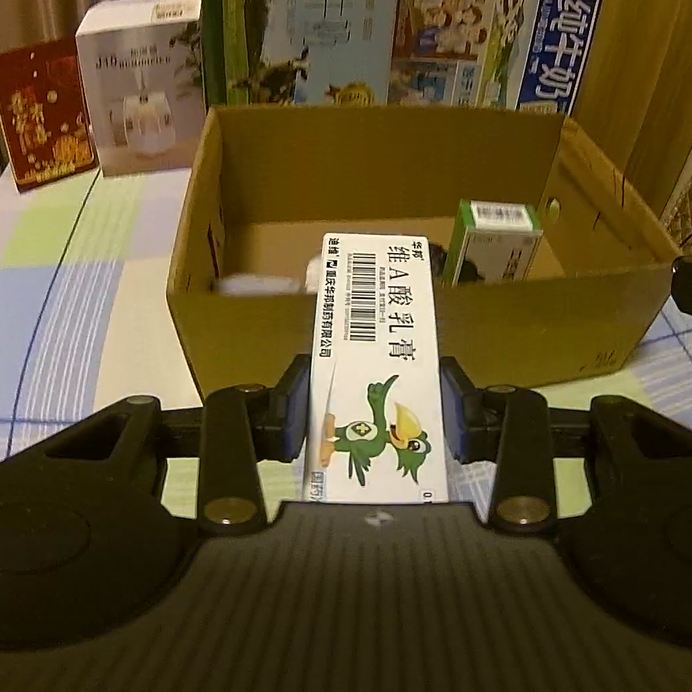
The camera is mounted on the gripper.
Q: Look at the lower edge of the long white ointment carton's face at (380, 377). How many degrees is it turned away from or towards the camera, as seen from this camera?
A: 29° towards
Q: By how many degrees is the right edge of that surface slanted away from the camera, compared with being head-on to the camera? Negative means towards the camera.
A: 4
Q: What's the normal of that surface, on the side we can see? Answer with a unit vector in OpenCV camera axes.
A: [0.00, -0.54, -0.84]
